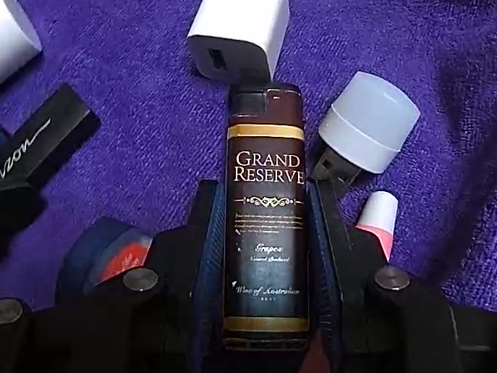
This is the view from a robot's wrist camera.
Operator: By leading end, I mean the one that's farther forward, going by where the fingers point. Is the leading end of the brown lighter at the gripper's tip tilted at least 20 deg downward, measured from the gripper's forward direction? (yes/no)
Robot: No.
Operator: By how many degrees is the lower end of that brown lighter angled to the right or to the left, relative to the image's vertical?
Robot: 0 deg.
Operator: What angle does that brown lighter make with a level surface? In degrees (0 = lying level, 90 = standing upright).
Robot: 0 deg.
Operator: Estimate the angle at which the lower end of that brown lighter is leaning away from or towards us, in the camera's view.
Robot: Towards by 16 deg.
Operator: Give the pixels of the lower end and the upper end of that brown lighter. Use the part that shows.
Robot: (267, 349) and (265, 82)
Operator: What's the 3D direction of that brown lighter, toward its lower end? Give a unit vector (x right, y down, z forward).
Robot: (-0.01, 0.95, -0.31)
